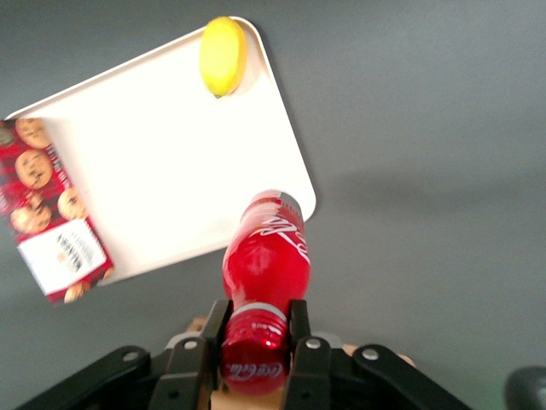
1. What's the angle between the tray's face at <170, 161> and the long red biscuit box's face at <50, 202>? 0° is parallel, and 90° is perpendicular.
81 degrees
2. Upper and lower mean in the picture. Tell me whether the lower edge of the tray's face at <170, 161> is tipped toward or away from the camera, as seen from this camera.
away from the camera
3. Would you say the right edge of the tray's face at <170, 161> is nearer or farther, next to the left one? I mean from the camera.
nearer
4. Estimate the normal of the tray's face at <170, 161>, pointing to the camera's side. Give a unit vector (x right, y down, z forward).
[-0.12, 0.28, -0.95]
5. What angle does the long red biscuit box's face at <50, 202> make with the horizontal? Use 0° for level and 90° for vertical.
81 degrees
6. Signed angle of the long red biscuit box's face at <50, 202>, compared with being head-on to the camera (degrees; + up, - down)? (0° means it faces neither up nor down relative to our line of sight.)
18
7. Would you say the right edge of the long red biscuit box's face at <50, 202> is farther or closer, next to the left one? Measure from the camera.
farther
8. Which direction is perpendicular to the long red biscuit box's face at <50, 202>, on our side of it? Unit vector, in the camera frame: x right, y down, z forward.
[0.90, -0.26, -0.35]
